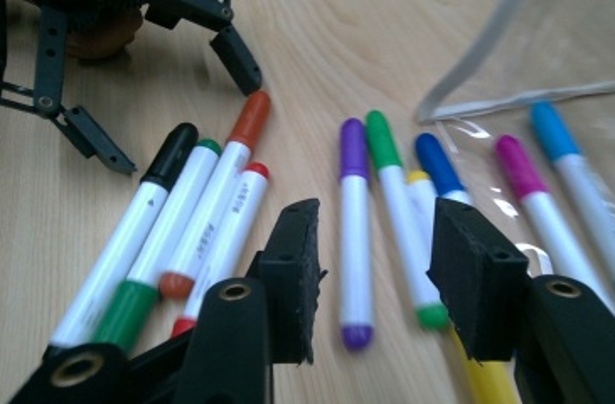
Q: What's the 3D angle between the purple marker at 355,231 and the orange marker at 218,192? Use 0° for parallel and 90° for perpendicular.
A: 11 degrees
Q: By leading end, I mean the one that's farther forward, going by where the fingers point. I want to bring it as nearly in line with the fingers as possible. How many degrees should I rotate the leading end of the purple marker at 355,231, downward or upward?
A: turn it 43 degrees down
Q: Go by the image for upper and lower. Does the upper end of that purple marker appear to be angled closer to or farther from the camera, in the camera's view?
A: farther
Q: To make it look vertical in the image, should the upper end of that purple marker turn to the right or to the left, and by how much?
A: turn it 1 degree right
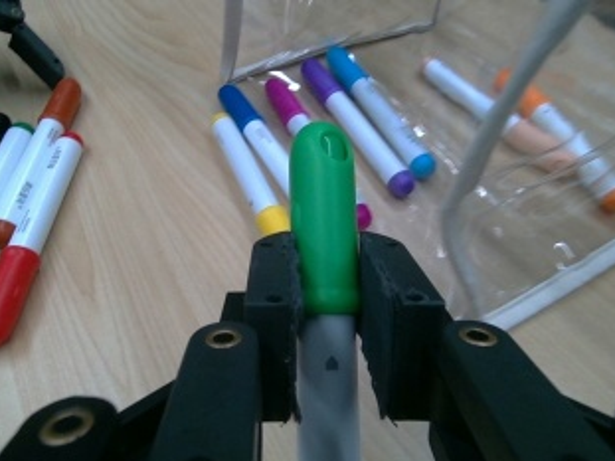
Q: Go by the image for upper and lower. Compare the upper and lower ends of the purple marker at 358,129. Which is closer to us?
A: lower
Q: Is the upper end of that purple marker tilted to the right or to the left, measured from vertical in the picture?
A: left
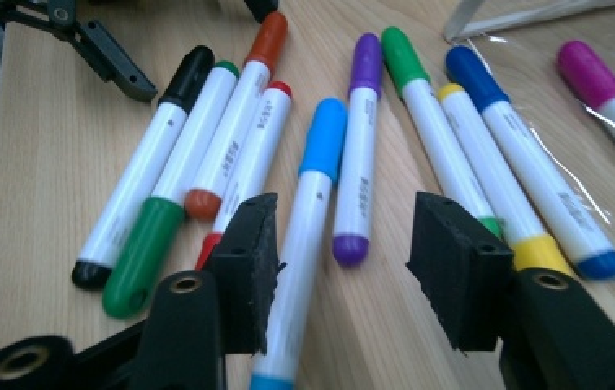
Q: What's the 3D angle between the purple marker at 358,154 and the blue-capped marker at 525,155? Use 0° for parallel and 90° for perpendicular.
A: 23 degrees
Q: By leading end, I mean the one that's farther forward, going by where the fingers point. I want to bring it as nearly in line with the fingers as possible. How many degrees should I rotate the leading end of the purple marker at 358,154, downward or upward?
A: turn it 43 degrees down
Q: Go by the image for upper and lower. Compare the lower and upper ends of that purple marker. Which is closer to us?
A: lower
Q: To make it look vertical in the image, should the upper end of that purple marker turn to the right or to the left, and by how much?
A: turn it 6 degrees left
